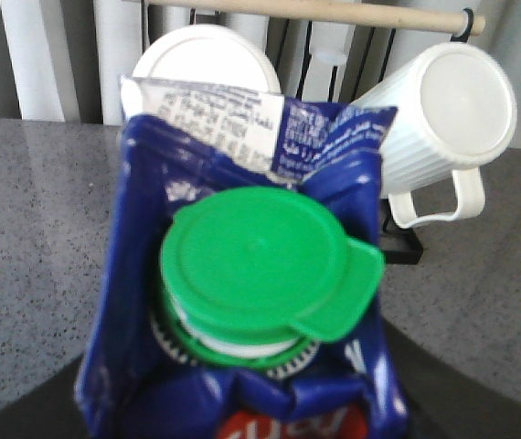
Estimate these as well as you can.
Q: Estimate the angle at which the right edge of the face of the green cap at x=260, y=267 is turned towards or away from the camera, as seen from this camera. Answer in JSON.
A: {"direction": "none", "degrees": 0}
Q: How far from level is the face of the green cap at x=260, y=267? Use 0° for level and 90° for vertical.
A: 21°
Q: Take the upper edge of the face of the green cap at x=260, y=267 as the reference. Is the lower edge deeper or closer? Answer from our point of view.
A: Closer
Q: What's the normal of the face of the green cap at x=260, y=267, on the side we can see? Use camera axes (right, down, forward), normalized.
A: (0.00, -0.51, -0.86)
